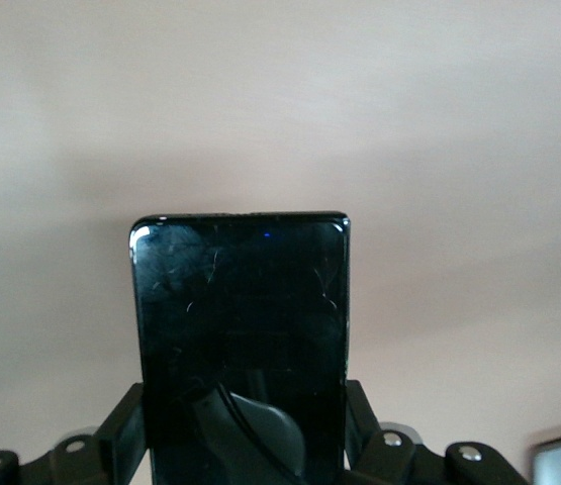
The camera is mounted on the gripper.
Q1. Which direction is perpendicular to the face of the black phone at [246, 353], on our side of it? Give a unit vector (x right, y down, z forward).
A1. [-0.03, 0.13, -0.99]

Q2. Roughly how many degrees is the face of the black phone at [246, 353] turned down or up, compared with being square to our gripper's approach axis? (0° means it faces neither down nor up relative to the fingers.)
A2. down by 3 degrees

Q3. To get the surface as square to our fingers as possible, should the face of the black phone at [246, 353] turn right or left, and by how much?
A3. turn it right by 3 degrees

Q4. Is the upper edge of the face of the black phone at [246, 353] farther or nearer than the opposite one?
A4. nearer

